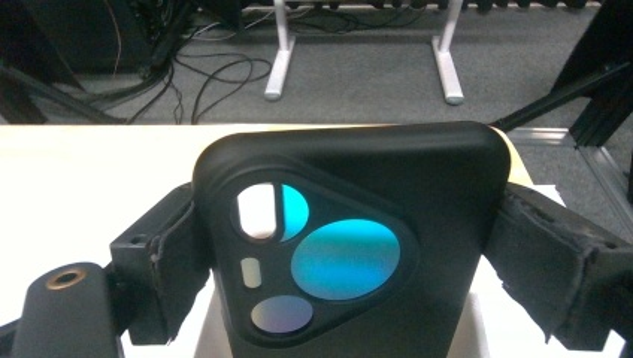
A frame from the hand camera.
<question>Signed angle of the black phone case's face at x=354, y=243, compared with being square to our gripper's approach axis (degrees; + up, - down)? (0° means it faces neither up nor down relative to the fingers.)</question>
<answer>-5</answer>
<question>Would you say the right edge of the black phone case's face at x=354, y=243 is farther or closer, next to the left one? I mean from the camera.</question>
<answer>Farther</answer>
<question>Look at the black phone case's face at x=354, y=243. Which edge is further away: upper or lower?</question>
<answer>Lower</answer>
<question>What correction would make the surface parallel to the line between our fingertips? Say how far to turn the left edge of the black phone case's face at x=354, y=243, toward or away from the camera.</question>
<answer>Turn it away from the camera by 5°</answer>
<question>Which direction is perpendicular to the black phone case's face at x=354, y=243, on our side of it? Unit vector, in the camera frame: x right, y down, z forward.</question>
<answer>[0.09, 0.39, -0.91]</answer>
